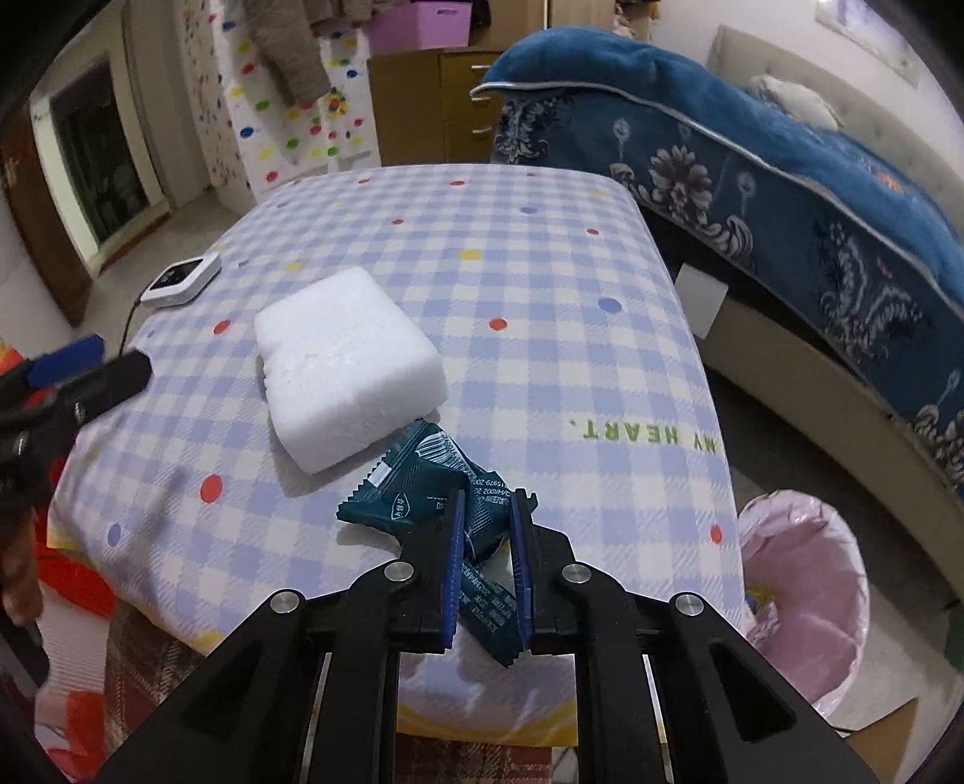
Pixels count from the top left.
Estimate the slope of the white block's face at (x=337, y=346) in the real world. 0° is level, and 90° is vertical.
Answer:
2°
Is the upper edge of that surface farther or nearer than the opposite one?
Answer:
farther
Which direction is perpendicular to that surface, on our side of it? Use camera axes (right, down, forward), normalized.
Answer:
x=-0.05, y=-0.62, z=-0.78
